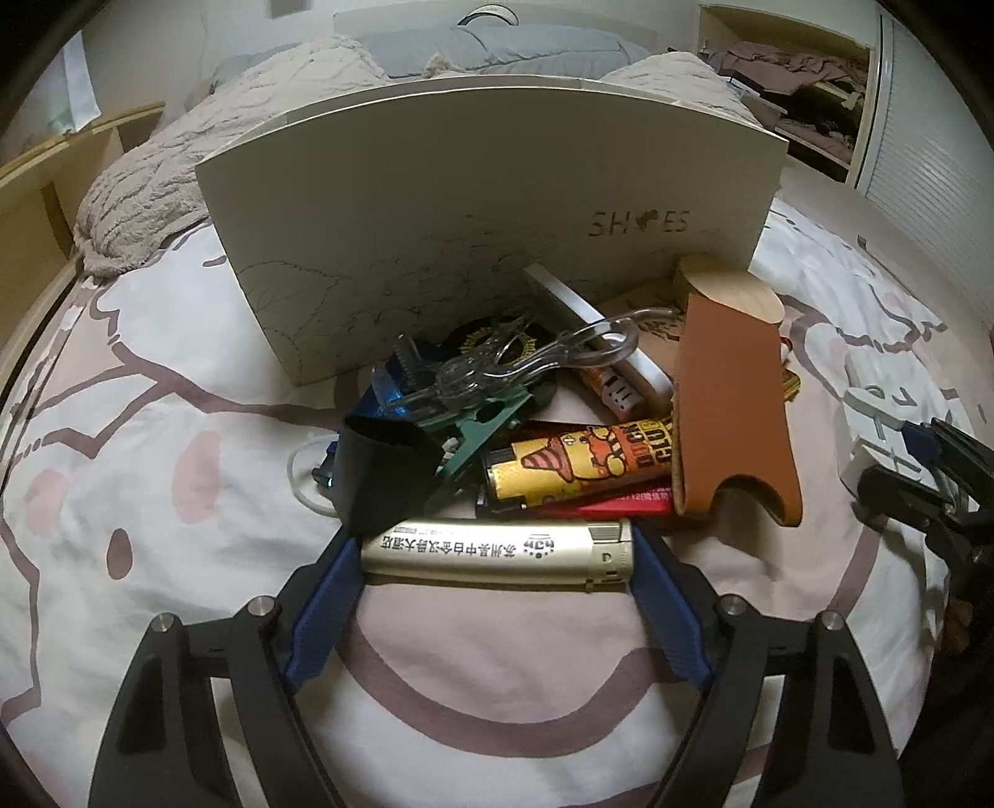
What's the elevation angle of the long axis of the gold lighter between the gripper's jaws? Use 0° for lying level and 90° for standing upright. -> 1 degree
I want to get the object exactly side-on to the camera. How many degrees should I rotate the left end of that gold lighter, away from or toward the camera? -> turn it toward the camera by 2 degrees
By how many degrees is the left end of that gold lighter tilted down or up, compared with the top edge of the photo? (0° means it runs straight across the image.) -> up by 3 degrees
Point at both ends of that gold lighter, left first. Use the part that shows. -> column 362, row 542 and column 633, row 556
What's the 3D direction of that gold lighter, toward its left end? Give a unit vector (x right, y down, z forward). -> [-1.00, -0.04, 0.05]
